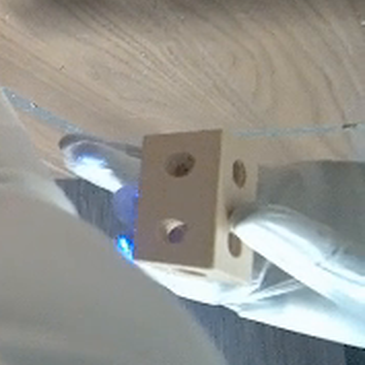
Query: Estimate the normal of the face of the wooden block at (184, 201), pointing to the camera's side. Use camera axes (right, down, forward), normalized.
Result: (-0.23, -0.16, -0.96)
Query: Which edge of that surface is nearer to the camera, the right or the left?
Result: Right
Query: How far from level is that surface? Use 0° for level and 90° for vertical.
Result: 90°
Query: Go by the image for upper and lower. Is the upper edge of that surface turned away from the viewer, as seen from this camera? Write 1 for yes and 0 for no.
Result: 1
